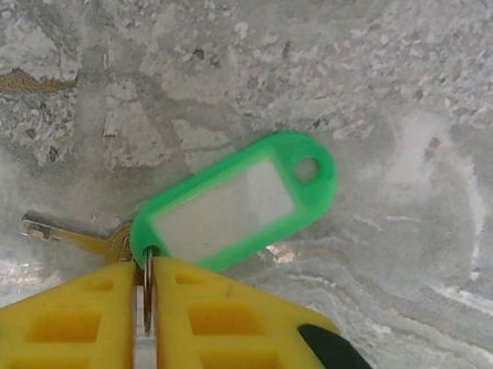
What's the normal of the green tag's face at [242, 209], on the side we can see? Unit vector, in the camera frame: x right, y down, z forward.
(0.20, 0.34, -0.92)

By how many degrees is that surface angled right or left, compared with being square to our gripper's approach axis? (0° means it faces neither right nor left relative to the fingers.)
1° left

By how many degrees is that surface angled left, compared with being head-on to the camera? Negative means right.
-12

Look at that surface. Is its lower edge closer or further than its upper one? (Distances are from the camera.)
further

